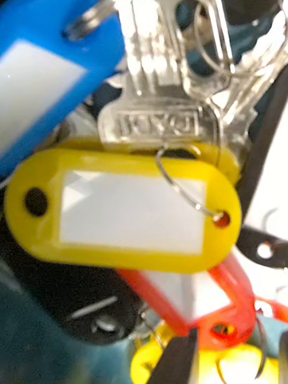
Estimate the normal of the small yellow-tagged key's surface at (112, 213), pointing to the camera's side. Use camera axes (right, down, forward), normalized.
(-0.21, 0.27, -0.94)
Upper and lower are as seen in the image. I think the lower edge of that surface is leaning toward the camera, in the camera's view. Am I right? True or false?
false
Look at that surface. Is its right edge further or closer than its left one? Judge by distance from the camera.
closer
